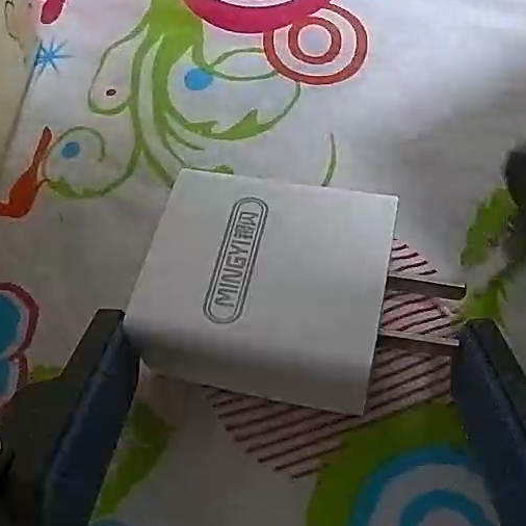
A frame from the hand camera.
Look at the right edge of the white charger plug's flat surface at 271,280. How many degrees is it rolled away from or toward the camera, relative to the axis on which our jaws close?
4° toward the camera
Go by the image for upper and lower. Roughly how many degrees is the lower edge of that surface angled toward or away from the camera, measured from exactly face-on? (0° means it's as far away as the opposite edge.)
29° toward the camera
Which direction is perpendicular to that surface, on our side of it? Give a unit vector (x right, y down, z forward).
[-0.09, -0.51, -0.86]
